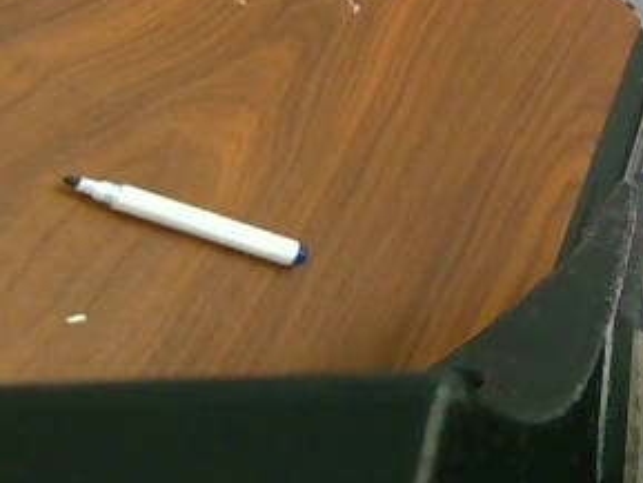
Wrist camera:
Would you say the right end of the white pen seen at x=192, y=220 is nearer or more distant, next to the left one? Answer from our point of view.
More distant.
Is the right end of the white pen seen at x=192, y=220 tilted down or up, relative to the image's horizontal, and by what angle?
18 degrees down.
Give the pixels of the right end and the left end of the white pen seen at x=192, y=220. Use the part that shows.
x=306, y=258 and x=64, y=179
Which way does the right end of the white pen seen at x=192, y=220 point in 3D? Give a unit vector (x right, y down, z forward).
[0.87, 0.35, 0.36]
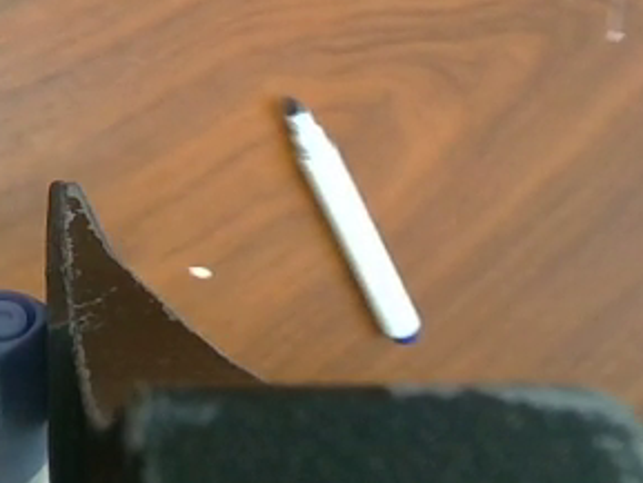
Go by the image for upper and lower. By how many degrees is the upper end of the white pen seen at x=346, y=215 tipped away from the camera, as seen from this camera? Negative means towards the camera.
-37
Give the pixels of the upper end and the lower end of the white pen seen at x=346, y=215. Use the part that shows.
x=287, y=98 and x=409, y=341
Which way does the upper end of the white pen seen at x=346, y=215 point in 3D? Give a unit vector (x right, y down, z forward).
[-0.35, -0.71, -0.61]
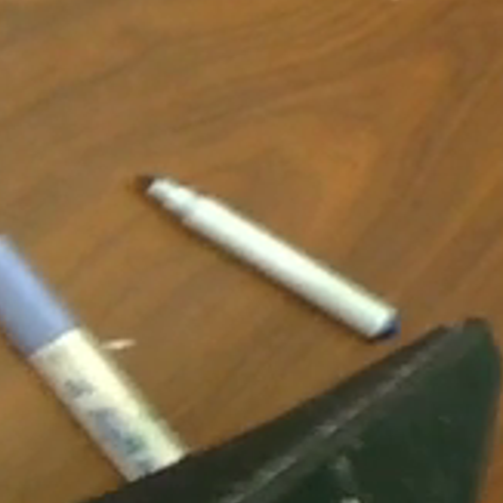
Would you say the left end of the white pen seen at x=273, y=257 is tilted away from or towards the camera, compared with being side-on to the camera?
Towards.
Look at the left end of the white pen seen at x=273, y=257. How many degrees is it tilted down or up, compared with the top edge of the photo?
31 degrees up.
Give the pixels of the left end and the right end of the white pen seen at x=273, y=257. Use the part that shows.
x=142, y=178 and x=396, y=331
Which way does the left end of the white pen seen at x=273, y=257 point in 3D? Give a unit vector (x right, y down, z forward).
[-0.81, -0.55, -0.21]
